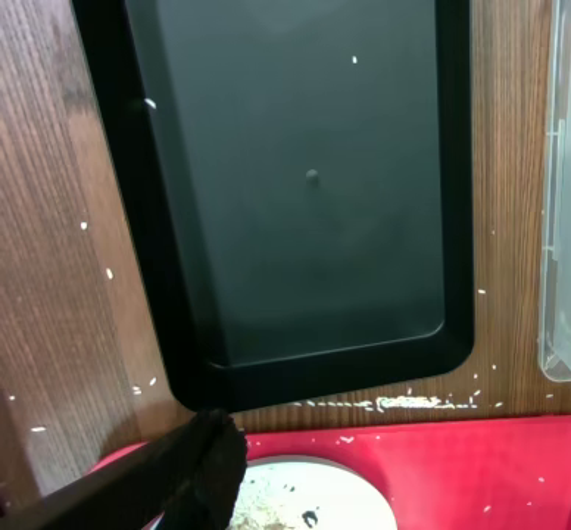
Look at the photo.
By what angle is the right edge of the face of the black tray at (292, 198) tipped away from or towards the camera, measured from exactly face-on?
towards by 1 degree
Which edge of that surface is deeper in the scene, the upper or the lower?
lower
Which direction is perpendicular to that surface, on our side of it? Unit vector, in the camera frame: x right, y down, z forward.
(-0.03, 0.30, -0.95)
